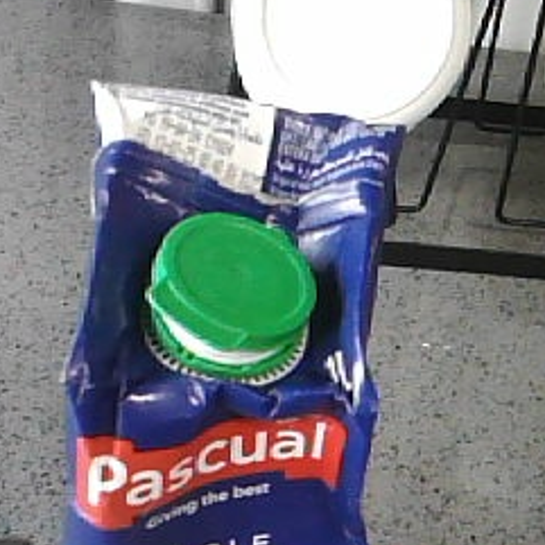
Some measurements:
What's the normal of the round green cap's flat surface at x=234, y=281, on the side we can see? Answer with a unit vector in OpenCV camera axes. (0.32, -0.63, -0.71)
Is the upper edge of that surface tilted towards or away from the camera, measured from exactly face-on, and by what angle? 41° away
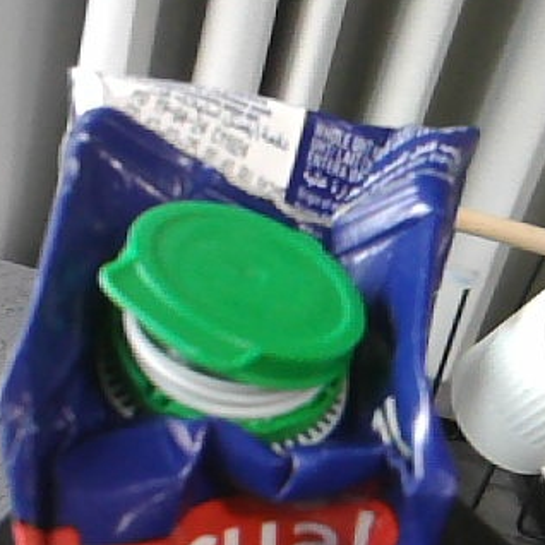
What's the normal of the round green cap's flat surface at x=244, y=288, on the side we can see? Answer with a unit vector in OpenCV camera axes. (0.37, -0.72, -0.58)
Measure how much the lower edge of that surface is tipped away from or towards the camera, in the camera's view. 50° towards
